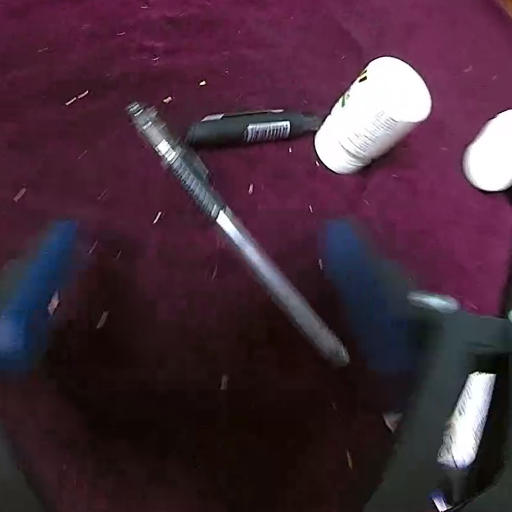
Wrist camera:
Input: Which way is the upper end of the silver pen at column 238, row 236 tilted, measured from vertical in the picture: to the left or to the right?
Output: left
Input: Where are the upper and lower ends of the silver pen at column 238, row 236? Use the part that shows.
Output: column 135, row 101 and column 344, row 366
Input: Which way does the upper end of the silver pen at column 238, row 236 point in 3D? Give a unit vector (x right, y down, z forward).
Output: (-0.62, -0.79, -0.06)
